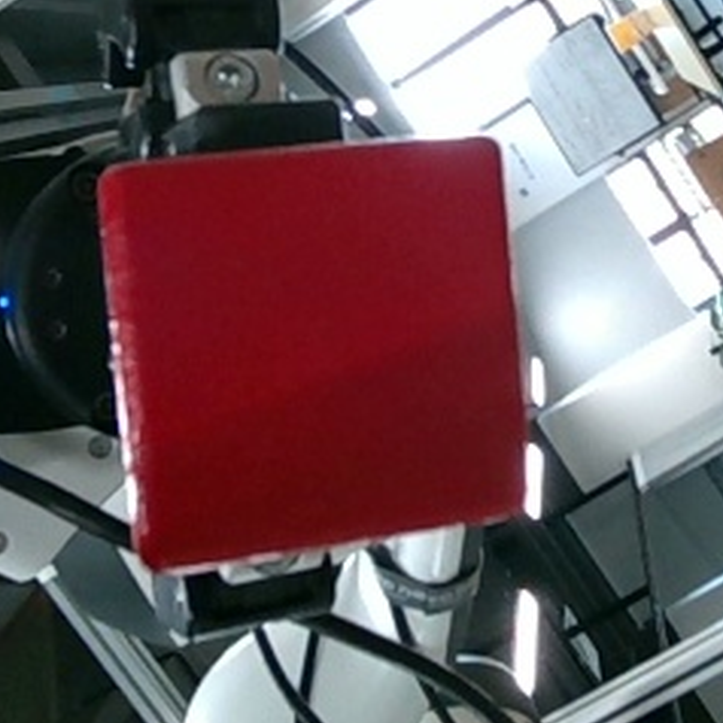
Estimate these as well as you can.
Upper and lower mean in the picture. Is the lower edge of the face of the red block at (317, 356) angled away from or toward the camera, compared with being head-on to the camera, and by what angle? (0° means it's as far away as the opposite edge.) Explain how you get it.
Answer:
Normal (right, down, forward): (0.15, 0.13, -0.98)
Result: 7 degrees away
